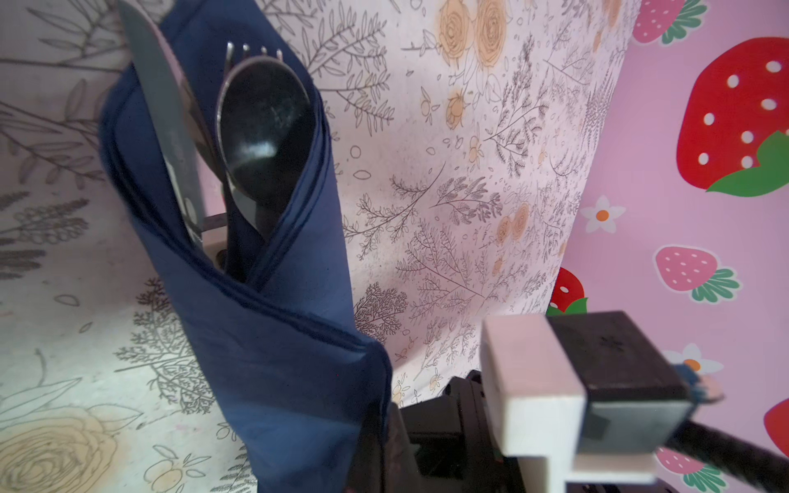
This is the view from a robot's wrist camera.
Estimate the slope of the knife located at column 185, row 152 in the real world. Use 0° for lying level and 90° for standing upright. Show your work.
Ends: upper column 139, row 1; lower column 217, row 263
Axis, lower to upper (right, down, forward): [-0.02, -0.93, -0.37]
Up: [0.70, 0.27, -0.66]
Result: 2 deg
